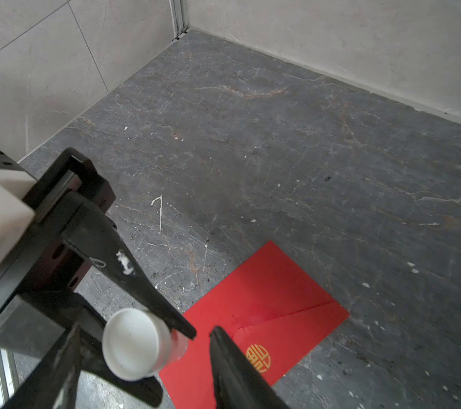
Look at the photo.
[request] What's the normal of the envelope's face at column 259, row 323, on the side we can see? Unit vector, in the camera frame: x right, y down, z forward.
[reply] [0.01, -0.49, -0.87]
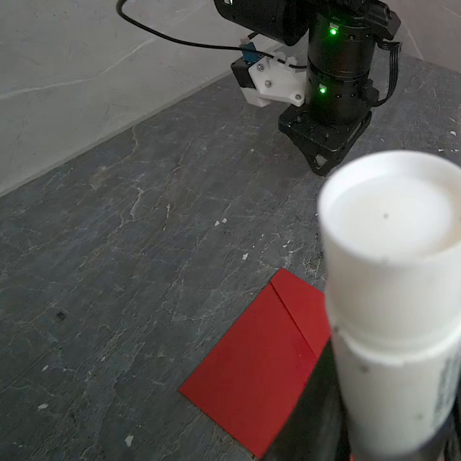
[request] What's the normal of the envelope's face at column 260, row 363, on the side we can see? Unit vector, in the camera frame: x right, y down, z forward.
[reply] [-0.26, -0.59, -0.77]
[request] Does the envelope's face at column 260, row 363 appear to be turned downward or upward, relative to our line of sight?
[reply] Up
